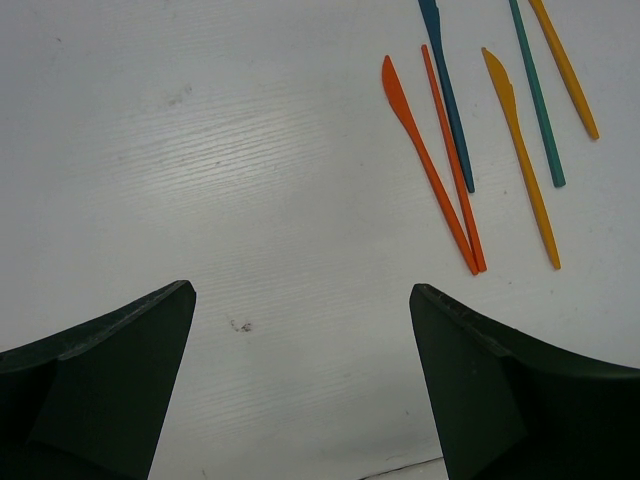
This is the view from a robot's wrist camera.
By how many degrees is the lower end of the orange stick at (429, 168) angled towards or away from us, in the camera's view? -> towards by 4°
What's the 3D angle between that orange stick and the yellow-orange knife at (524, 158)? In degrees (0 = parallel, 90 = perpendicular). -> 8°
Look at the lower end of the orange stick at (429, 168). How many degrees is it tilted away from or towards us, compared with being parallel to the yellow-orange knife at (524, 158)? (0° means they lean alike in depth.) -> away by 3°
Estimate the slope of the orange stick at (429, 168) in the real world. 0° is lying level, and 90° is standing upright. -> 0°
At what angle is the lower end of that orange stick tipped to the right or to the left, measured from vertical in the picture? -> right by 24°
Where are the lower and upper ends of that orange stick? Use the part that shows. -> (476, 274) and (379, 60)
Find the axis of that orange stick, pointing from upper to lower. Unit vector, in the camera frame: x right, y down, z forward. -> x=0.41, y=0.91, z=-0.02
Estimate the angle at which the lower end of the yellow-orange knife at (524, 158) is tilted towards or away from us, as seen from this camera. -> towards by 5°
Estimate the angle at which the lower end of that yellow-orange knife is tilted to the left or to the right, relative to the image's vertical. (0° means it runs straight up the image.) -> right by 17°
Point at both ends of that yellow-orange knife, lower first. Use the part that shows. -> (556, 269) and (490, 45)
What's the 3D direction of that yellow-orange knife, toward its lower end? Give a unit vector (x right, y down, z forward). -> x=0.27, y=0.96, z=-0.03
